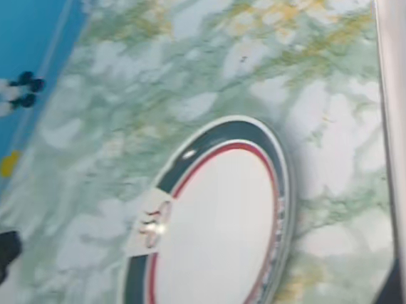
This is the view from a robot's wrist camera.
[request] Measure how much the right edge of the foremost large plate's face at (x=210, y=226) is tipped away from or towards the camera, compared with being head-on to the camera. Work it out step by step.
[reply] Normal (right, down, forward): x=-0.70, y=-0.20, z=-0.69
Result: 44 degrees towards the camera.
